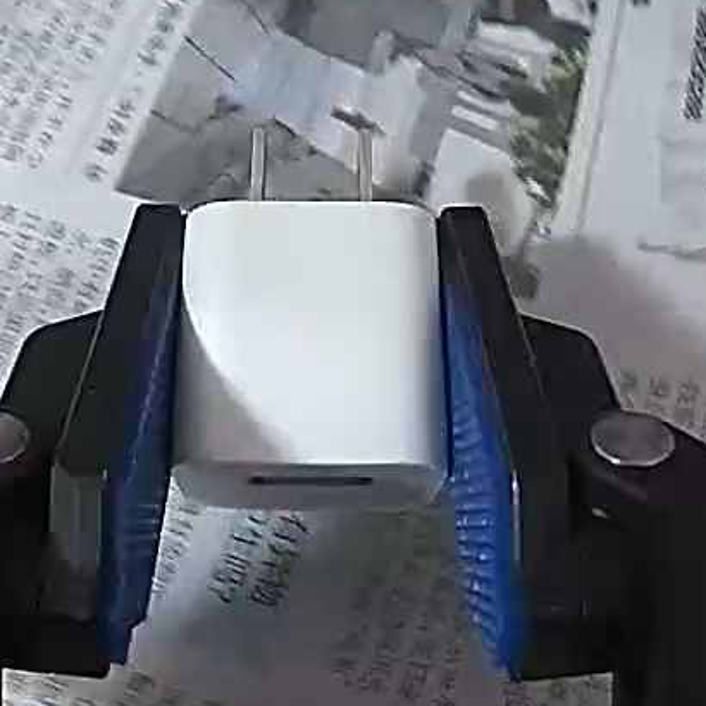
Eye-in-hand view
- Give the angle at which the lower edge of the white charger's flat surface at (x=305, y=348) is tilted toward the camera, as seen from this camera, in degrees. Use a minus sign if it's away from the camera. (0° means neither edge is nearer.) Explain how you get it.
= Normal (right, down, forward): (-0.02, -0.21, -0.98)
Result: 13
